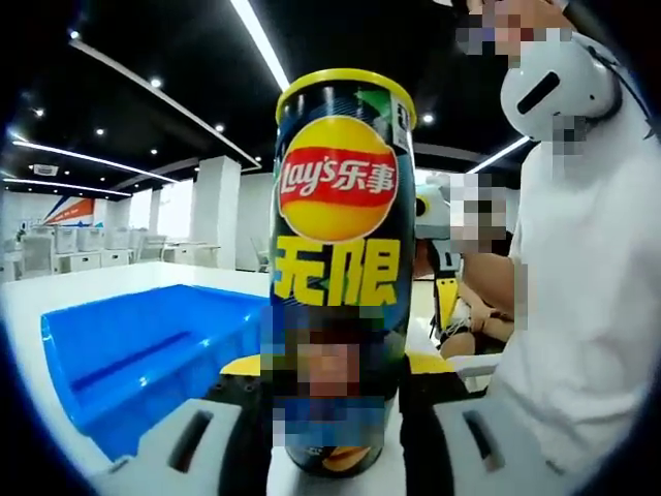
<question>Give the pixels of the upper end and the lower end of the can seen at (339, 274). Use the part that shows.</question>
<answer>(342, 69) and (334, 476)</answer>
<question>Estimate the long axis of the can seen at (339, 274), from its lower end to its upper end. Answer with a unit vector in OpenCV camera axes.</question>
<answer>x=0.02, y=-1.00, z=0.00</answer>
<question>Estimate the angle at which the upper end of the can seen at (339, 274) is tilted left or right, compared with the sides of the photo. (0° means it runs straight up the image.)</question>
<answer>right by 1 degree</answer>
